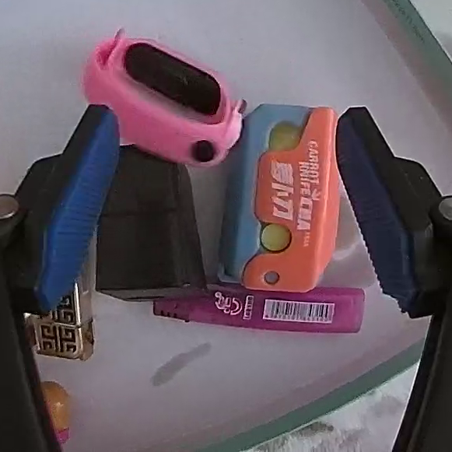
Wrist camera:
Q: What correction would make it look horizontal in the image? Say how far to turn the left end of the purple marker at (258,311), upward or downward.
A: Turn it 3 deg down
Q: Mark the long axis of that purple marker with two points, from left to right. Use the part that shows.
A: (153,300) and (364,312)
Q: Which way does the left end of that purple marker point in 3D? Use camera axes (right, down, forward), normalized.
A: x=-0.99, y=-0.09, z=0.05
